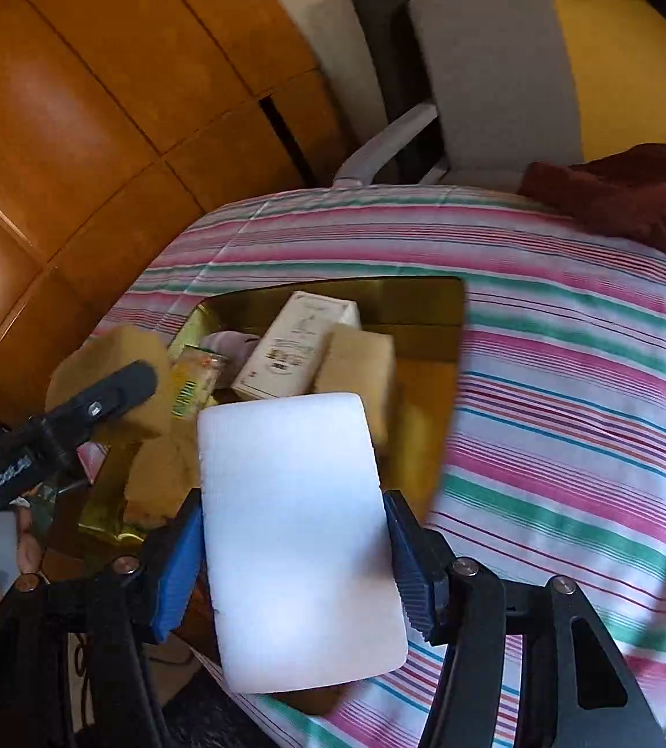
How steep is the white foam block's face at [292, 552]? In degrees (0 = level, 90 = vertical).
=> 30°
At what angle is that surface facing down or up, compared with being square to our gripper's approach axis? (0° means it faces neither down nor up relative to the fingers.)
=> up by 39°
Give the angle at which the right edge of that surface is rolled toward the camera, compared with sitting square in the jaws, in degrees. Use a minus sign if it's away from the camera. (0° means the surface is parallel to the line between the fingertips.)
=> -2
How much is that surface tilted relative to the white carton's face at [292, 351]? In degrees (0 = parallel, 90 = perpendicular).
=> 22°
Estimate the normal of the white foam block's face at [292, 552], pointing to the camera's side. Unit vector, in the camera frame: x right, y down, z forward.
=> x=0.13, y=-0.48, z=-0.87
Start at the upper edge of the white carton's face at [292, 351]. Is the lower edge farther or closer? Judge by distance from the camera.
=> closer
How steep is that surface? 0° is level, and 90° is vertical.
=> 9°
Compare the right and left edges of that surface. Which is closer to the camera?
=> the right edge
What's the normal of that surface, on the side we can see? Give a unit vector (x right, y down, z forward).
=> x=-0.24, y=-0.54, z=-0.81
